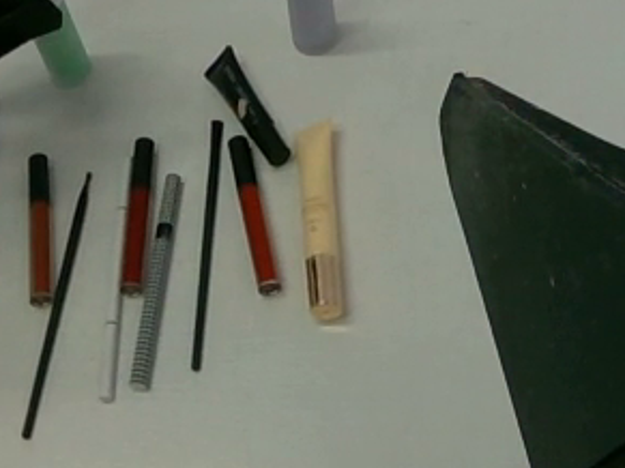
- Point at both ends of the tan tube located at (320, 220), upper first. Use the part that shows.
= (313, 123) and (327, 323)
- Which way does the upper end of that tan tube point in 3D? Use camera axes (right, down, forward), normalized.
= x=-0.04, y=-0.85, z=0.53
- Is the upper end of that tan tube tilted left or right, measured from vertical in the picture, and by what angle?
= 4° left
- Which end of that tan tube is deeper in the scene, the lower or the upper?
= The upper end
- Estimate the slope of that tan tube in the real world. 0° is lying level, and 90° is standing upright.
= 0°
